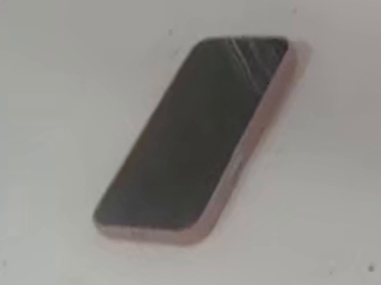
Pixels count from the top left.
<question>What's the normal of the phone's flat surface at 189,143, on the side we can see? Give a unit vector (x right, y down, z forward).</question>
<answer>x=-0.40, y=-0.70, z=-0.60</answer>
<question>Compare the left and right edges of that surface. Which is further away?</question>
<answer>Left.</answer>
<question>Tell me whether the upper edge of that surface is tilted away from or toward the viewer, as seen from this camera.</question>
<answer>Away.</answer>
